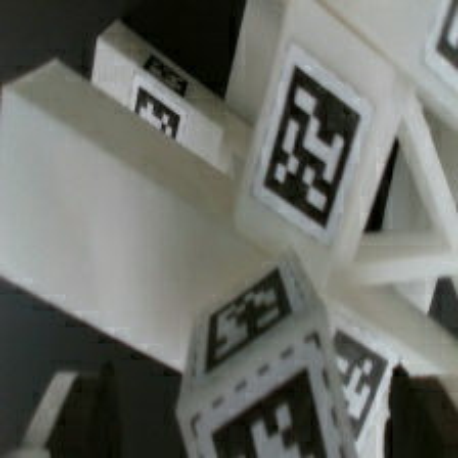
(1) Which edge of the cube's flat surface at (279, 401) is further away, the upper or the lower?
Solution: lower
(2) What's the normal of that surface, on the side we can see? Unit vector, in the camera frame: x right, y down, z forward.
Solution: (0.02, 0.21, -0.98)
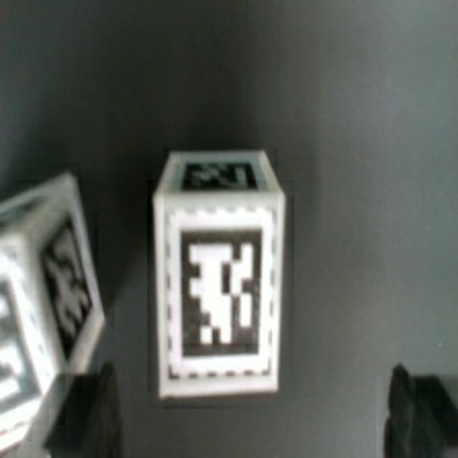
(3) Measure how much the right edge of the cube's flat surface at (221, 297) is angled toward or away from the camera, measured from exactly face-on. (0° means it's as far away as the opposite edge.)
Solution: away by 2°
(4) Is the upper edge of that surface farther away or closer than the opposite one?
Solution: closer
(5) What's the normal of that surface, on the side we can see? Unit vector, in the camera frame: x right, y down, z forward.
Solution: (0.05, 0.30, -0.95)
